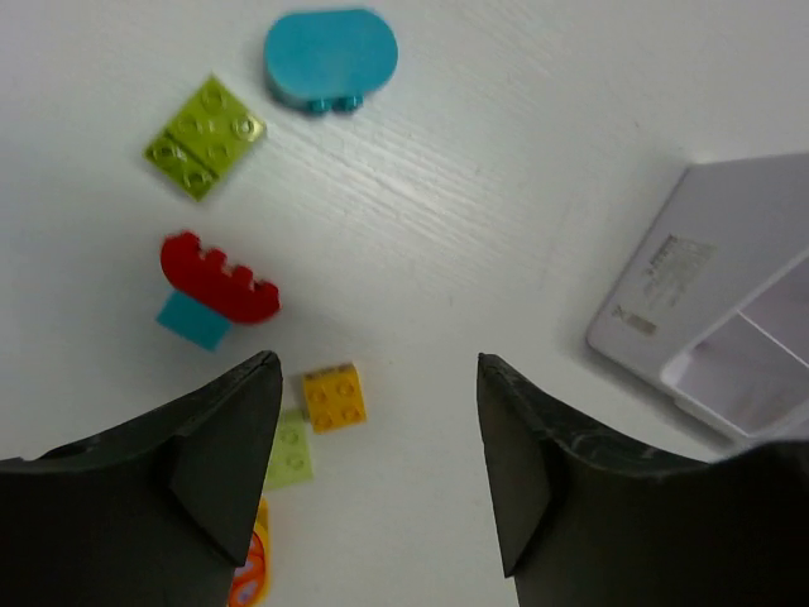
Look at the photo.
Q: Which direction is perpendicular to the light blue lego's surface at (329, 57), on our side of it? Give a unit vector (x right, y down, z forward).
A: [0.24, 0.19, -0.95]
